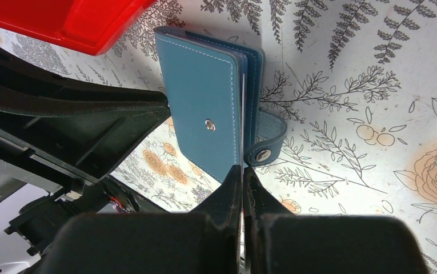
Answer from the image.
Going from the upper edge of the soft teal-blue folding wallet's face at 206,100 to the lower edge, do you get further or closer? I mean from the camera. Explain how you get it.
Normal (right, down, forward): x=-0.71, y=0.46, z=-0.53
Result: Further
